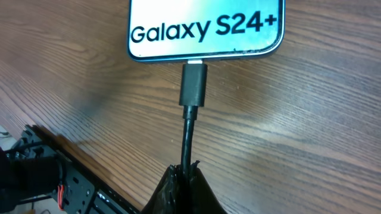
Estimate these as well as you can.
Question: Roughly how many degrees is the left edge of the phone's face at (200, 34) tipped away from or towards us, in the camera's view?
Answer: Away from us by 15 degrees

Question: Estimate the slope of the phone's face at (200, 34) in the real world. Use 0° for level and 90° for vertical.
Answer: 11 degrees

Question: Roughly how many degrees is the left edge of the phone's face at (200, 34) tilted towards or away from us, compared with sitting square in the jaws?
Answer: Away from us by 17 degrees

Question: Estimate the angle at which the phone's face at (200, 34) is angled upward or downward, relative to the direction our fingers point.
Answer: Upward by 24 degrees

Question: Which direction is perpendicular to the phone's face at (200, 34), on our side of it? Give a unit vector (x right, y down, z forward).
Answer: x=-0.30, y=0.02, z=-0.95

